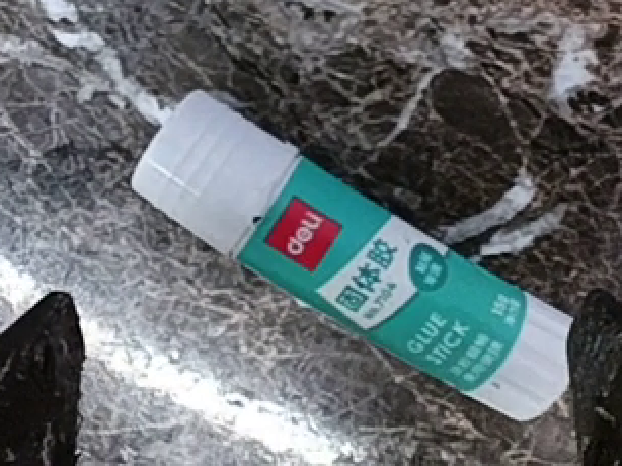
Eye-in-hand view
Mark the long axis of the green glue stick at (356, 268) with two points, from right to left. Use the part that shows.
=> (566, 387) and (157, 133)
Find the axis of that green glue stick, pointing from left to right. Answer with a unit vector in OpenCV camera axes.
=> [0.83, 0.55, 0.06]
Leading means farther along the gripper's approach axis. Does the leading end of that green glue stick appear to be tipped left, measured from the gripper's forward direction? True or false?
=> True
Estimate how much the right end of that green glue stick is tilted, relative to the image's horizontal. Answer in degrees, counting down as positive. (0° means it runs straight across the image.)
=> 32
